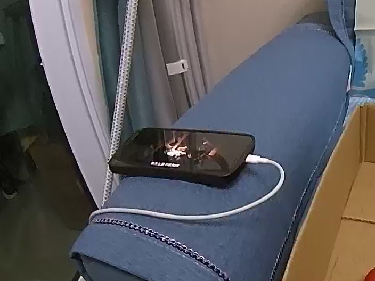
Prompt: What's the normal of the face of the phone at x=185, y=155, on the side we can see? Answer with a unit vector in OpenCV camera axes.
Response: [-0.20, -0.84, -0.51]

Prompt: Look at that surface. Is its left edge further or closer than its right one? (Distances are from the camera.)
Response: Further.

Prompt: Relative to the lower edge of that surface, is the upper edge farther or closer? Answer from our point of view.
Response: Farther.

